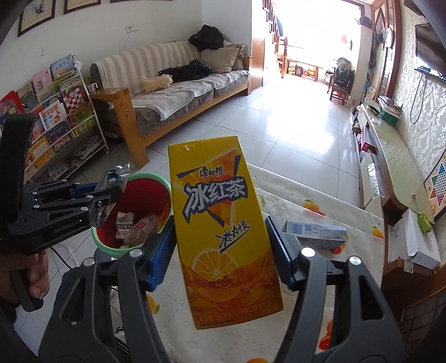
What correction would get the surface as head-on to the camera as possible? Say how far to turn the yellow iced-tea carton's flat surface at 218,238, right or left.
Turn it 1° right.
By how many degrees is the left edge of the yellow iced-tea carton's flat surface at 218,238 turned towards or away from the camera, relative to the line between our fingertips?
0°.
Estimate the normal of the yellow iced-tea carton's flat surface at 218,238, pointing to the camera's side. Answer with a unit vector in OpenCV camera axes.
[0.00, -0.42, -0.91]
